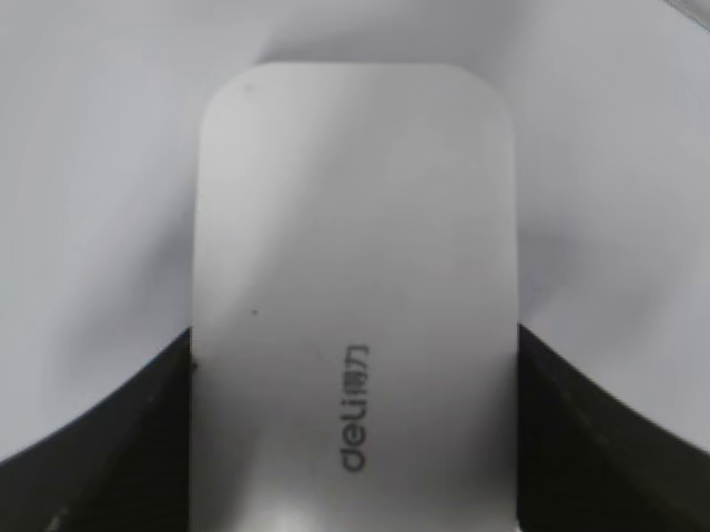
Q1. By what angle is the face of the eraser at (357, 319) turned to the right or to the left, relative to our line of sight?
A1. 0°

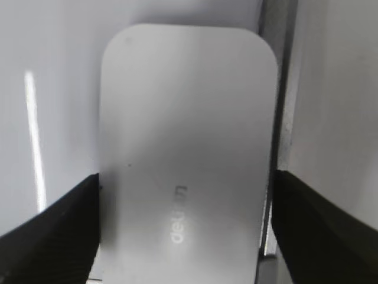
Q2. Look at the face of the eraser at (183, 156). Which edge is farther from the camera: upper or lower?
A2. the lower edge

